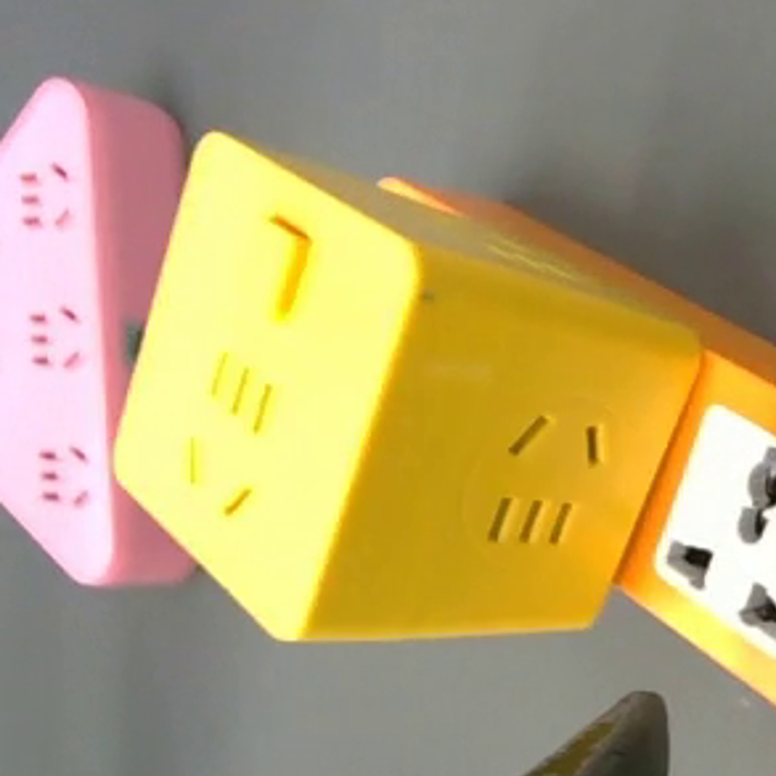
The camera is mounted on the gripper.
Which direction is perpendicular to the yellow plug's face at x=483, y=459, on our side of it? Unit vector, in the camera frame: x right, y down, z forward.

(0.45, 0.39, -0.81)

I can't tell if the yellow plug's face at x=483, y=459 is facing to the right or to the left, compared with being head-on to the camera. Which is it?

To the right.

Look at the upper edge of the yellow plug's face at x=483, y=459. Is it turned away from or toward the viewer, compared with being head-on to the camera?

Toward the viewer.

